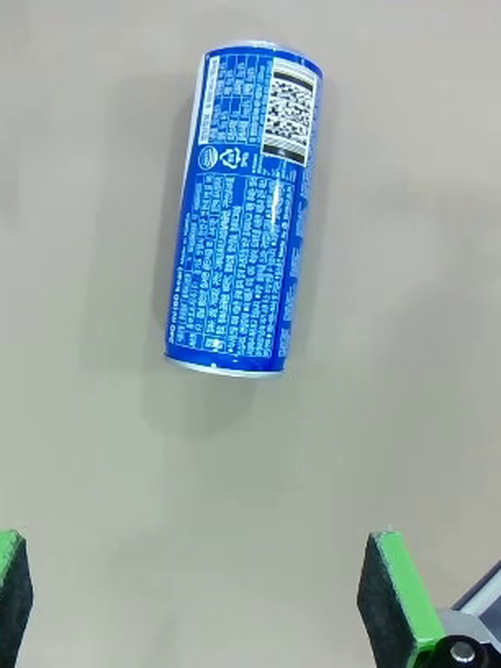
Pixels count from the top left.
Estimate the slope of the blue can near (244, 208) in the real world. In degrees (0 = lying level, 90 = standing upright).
0°

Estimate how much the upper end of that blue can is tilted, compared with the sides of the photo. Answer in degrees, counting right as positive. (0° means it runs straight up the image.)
6

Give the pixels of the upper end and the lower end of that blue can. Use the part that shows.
(262, 42) and (225, 374)

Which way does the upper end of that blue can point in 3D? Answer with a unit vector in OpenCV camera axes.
[0.12, -0.99, -0.09]

